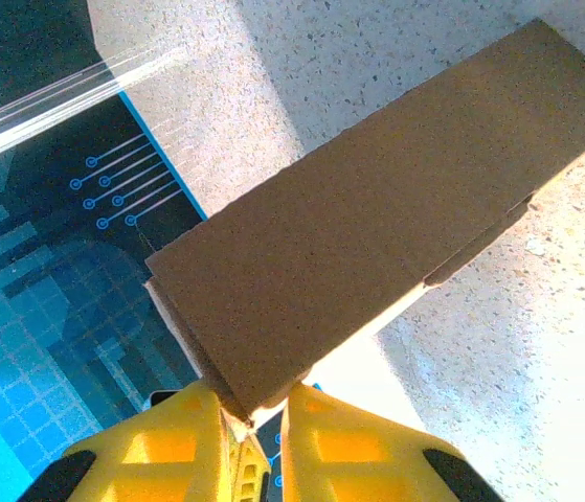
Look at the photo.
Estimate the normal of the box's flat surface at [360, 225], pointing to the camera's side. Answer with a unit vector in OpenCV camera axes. (0.11, -0.37, -0.92)
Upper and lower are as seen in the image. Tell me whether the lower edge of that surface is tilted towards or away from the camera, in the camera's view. towards
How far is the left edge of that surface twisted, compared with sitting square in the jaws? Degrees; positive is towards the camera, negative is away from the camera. 2
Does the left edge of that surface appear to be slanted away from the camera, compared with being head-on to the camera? no
